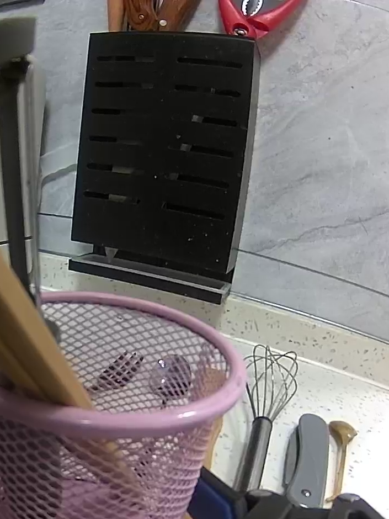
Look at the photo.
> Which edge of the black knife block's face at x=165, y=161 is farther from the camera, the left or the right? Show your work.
Normal (right, down, forward): [-0.24, 0.14, -0.96]
Result: Left.
